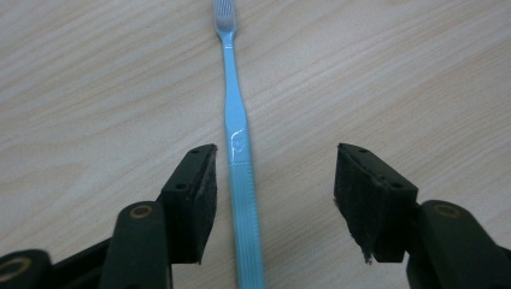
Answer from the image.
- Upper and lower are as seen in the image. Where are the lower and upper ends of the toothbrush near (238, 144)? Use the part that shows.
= (252, 288) and (224, 0)
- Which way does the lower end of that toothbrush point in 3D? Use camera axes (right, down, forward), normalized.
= [0.10, 0.98, -0.17]
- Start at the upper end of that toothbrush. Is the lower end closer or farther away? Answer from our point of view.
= Closer.
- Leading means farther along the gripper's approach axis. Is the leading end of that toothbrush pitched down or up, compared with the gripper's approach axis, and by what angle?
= Up by 63 deg.
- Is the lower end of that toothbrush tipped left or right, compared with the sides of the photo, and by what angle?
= Right by 5 deg.
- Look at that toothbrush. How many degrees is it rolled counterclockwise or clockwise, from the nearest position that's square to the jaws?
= Counterclockwise by 7 deg.
